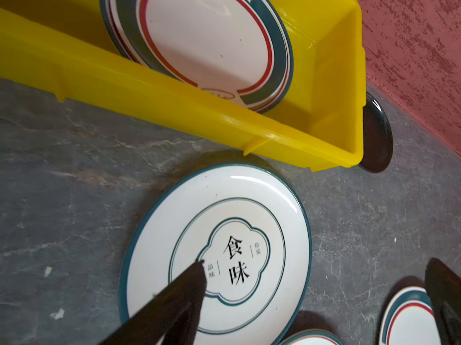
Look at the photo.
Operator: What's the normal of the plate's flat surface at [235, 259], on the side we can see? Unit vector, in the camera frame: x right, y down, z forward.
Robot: x=0.31, y=-0.16, z=-0.94
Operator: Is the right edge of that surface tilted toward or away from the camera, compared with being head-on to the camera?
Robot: away from the camera
